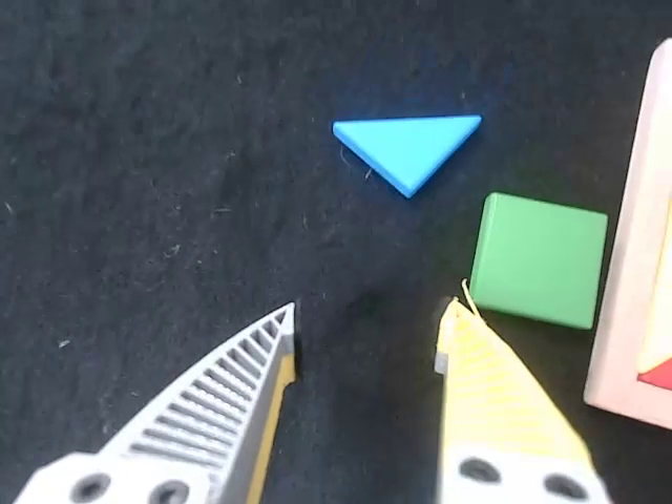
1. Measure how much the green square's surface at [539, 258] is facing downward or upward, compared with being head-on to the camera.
Up by 7 degrees.
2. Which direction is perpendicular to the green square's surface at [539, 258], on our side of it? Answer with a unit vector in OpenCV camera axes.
(-0.04, -0.12, -0.99)
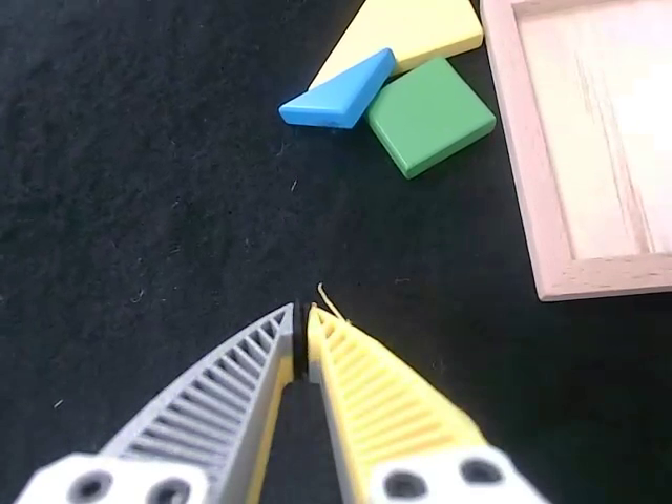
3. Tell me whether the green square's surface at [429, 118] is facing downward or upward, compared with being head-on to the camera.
Up.
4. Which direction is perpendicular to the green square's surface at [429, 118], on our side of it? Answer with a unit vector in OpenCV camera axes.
(-0.17, -0.30, -0.94)
